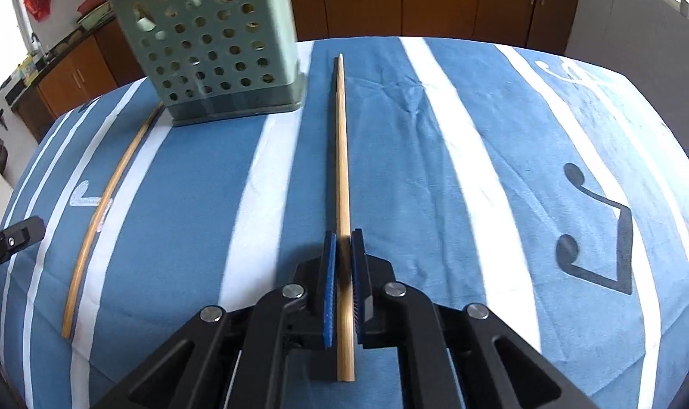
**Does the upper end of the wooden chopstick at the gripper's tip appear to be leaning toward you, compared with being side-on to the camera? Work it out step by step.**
Ends: upper (339,54); lower (347,381)
Axis, lower to upper (right, down, forward): (-0.02, -0.85, 0.53)
Result: no

